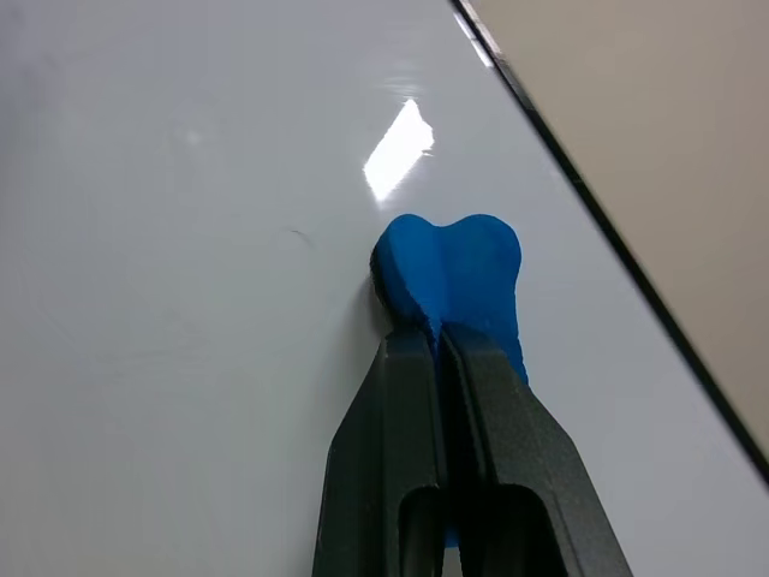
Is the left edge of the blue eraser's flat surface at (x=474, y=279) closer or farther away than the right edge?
Closer

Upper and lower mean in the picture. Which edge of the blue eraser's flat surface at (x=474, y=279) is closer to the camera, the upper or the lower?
Lower

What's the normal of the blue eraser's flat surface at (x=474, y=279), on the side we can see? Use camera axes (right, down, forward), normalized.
[0.20, -0.38, -0.91]

